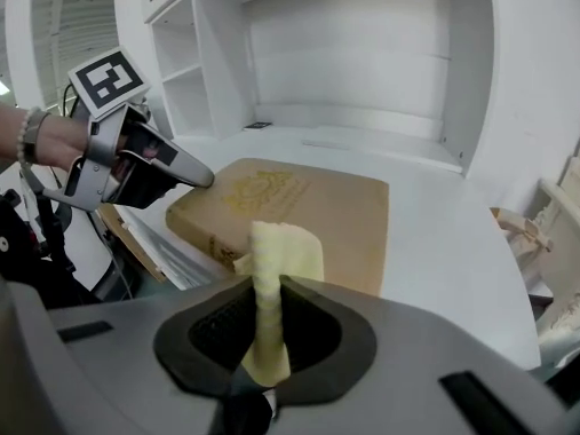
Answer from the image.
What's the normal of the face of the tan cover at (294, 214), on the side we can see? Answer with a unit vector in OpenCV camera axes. x=-0.04, y=-0.71, z=-0.70
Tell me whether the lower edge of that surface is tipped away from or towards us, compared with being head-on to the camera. towards us
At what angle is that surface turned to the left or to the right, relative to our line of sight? 2° to the left
